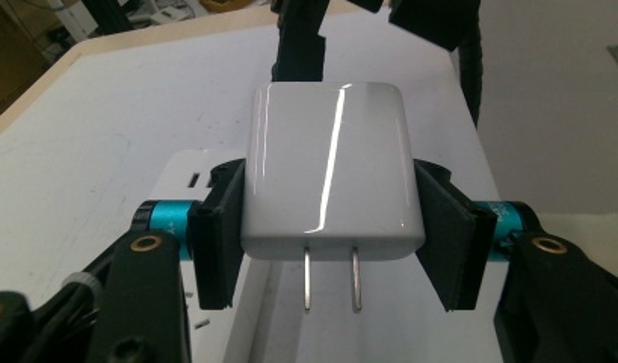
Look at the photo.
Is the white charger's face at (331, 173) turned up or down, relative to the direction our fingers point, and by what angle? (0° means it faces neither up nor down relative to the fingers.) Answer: up by 42°
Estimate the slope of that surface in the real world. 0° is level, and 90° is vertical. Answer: 19°
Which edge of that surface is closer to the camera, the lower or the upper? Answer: lower
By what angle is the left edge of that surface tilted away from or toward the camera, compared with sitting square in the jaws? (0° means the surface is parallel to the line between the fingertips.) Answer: away by 2°
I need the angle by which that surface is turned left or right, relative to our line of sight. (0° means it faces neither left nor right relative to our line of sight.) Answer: right by 4°
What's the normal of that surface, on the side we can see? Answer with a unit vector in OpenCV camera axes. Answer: x=0.00, y=-0.42, z=-0.91
